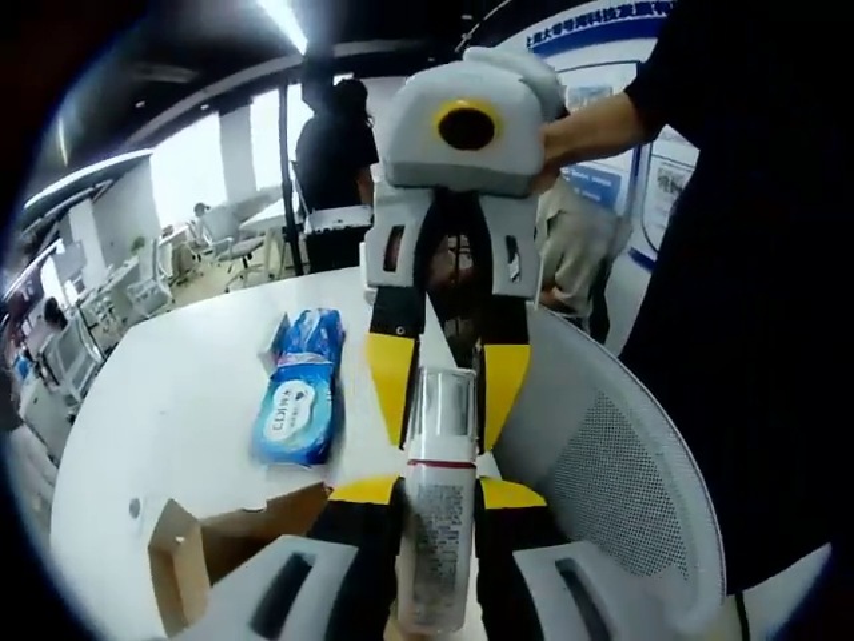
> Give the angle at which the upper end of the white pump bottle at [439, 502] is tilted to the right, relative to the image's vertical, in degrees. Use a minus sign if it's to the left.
4
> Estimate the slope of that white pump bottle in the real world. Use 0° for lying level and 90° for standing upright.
15 degrees
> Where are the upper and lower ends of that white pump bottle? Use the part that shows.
[448, 366] and [429, 633]
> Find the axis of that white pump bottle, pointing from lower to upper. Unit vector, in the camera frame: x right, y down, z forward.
x=0.09, y=-0.76, z=0.64
